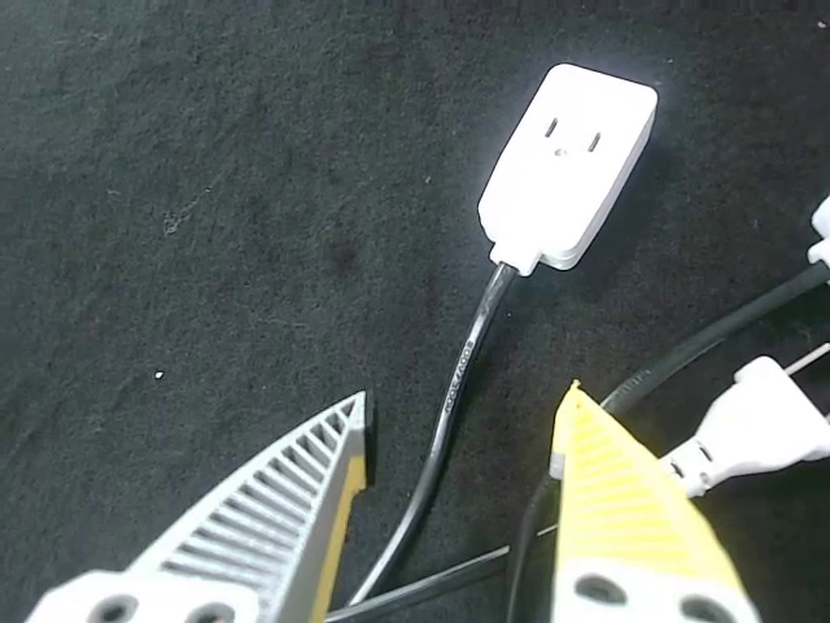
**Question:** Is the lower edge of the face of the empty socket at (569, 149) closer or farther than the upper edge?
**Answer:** Closer.

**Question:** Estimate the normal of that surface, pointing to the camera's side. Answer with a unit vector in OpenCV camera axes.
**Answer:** [-0.24, -0.23, -0.94]

